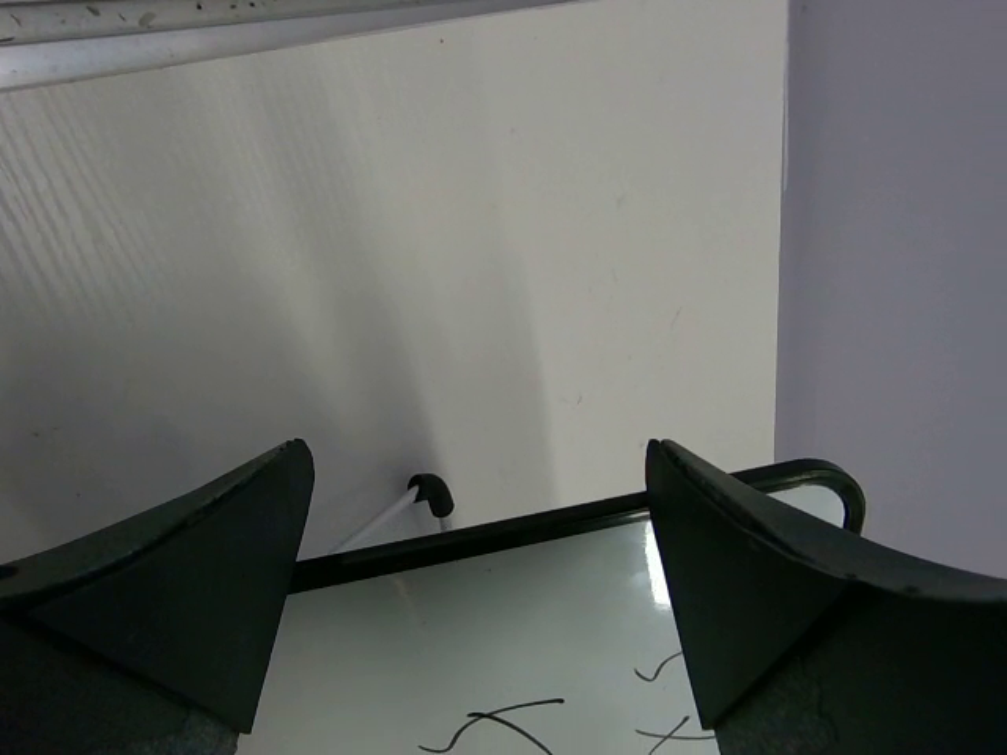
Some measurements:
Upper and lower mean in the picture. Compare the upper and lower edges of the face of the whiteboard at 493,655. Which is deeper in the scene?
lower

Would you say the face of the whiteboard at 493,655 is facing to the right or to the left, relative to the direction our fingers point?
right

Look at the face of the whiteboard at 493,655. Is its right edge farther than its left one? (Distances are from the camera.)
yes

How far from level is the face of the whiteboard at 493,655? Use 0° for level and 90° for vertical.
35 degrees

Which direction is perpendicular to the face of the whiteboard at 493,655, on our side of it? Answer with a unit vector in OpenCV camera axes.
x=0.24, y=0.39, z=-0.89

